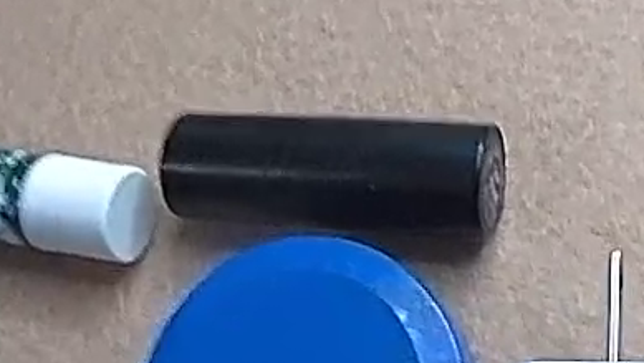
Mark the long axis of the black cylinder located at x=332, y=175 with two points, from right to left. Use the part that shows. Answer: x=506, y=188 and x=158, y=165
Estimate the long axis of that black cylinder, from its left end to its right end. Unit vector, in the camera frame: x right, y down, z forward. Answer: (0.92, 0.07, -0.38)
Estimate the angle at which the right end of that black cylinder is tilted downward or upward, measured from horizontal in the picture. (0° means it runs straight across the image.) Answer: 4° down
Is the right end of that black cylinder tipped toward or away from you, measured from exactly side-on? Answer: toward
